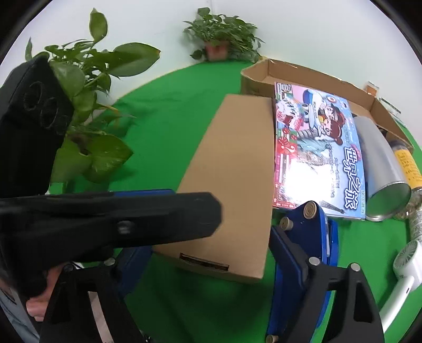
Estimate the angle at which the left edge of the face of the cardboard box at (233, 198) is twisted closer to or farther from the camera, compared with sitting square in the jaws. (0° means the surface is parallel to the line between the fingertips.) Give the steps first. Normal (right, down, forward): x=-0.09, y=-0.66, z=-0.75
Line between the fingertips: x=1.00, y=0.00, z=0.00
Result: farther from the camera by 5 degrees
